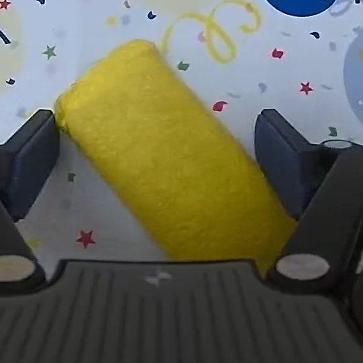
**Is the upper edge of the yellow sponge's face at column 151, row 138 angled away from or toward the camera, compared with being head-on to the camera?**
Away.

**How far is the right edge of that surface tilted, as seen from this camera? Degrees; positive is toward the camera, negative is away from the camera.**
7

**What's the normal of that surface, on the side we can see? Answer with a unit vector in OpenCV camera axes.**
x=-0.06, y=-0.22, z=-0.97

